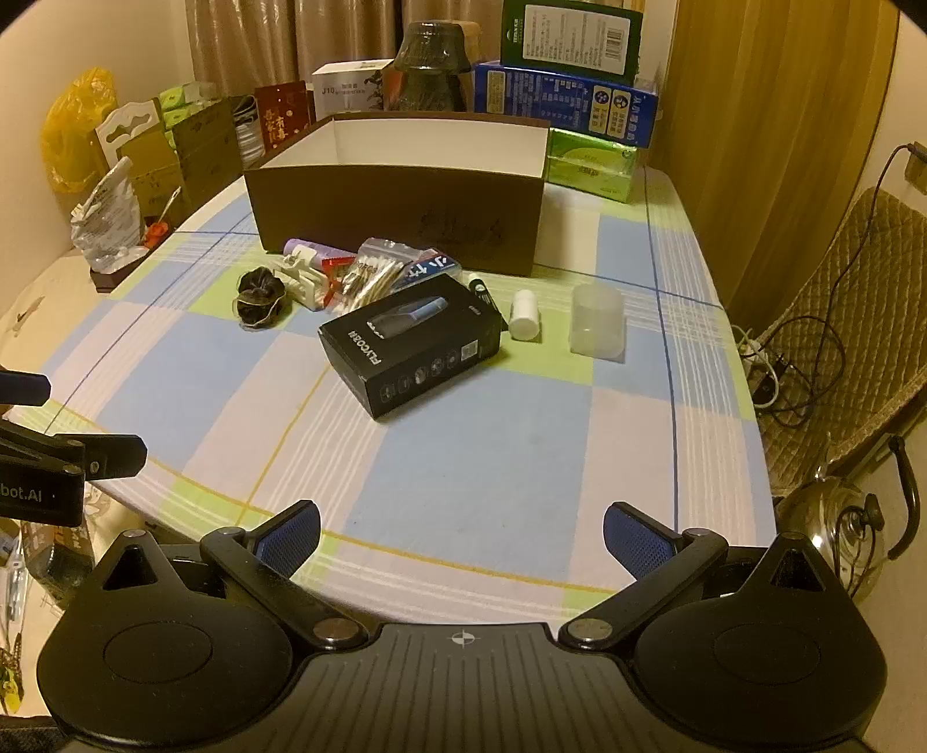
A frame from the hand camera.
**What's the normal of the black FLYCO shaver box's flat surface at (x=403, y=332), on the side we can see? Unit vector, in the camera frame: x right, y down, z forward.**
(0.03, -0.69, -0.72)

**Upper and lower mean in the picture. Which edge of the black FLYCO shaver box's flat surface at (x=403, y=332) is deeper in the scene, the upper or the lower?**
Upper.

